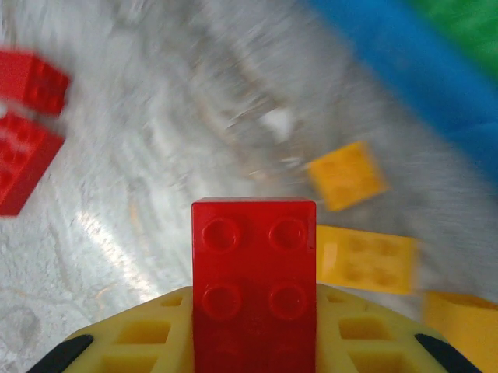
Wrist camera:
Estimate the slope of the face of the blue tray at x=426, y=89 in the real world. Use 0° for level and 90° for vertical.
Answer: 87°
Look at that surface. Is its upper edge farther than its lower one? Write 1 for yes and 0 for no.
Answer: 0
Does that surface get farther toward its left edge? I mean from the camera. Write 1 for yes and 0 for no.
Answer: 1
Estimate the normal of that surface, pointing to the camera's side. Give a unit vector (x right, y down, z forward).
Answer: [-0.74, 0.68, -0.04]
